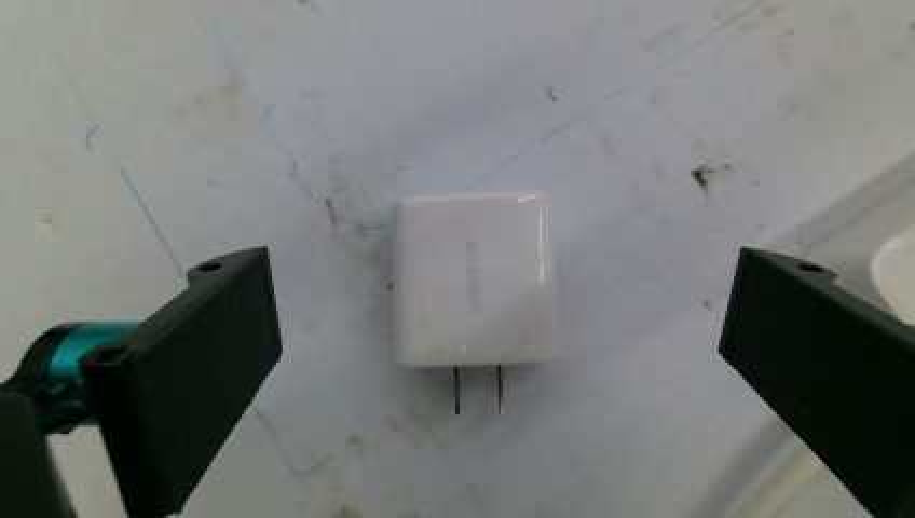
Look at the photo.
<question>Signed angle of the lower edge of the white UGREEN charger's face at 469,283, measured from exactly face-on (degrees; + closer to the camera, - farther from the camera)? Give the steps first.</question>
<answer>Normal (right, down, forward): [-0.06, -0.15, -0.99]
Result: 6</answer>
